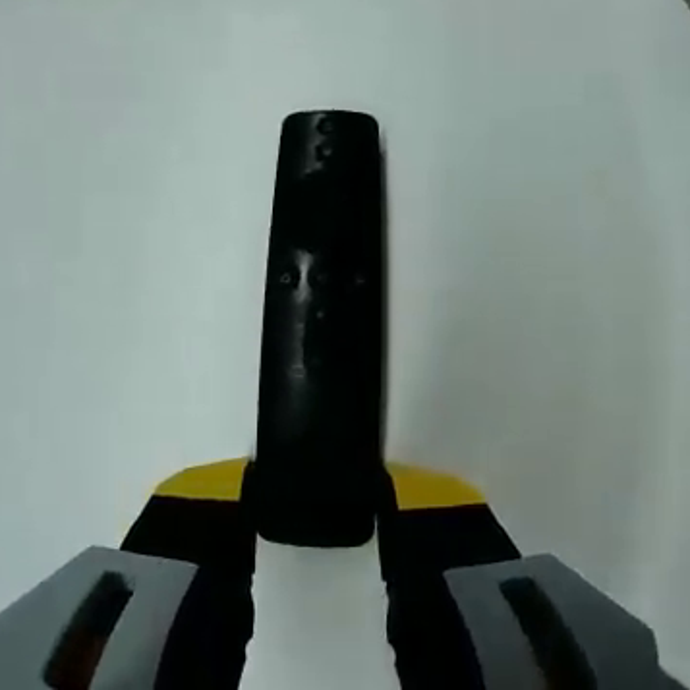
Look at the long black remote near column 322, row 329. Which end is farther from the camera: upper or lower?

upper

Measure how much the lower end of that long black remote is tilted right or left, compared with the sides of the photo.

2° left

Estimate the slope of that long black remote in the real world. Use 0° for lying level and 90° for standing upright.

0°

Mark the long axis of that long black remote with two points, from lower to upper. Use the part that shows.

column 314, row 546 and column 330, row 110

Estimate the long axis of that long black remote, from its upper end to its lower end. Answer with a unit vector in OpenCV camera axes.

(-0.02, 0.99, -0.10)

